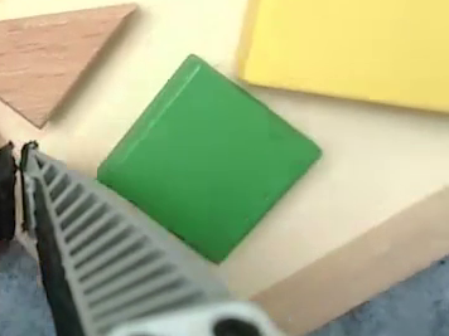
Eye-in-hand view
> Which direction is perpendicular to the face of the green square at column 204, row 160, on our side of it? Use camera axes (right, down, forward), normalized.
x=0.19, y=0.38, z=-0.90
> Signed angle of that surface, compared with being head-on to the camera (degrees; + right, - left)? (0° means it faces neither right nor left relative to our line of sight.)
10
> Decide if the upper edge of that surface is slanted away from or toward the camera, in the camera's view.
toward
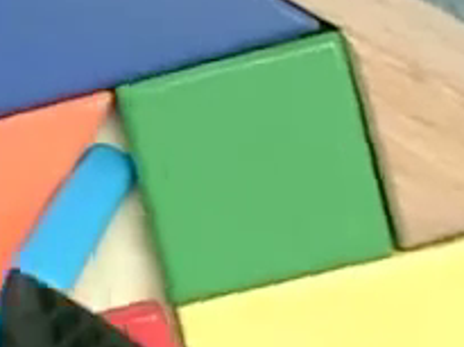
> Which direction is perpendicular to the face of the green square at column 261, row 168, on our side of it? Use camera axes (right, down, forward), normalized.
x=0.12, y=0.11, z=-0.99
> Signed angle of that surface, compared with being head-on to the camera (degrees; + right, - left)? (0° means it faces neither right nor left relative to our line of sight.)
9
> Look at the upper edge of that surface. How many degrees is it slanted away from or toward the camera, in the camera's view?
6 deg toward
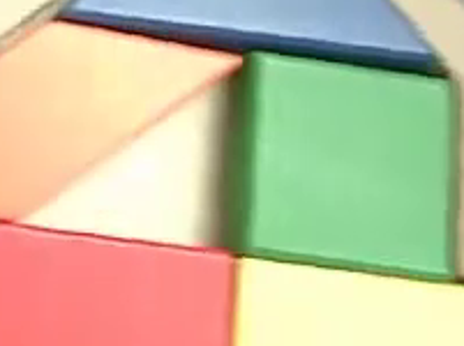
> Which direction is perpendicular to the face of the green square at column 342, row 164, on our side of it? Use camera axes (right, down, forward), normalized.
x=0.48, y=-0.17, z=-0.86
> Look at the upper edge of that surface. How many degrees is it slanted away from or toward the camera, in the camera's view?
13 deg away
